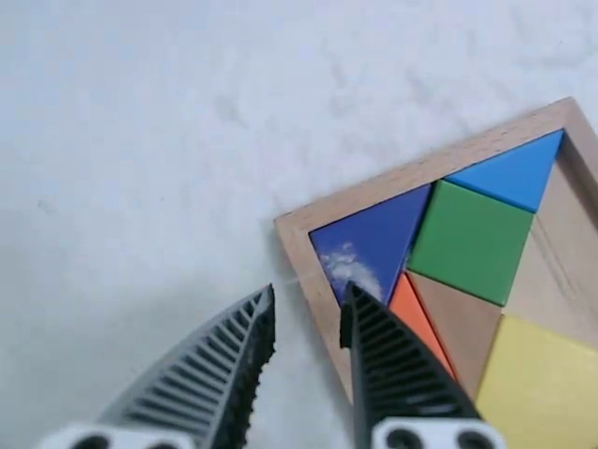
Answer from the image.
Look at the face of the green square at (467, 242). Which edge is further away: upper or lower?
The upper edge

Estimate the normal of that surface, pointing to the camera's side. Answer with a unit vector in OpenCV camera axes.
[-0.02, -0.21, -0.98]

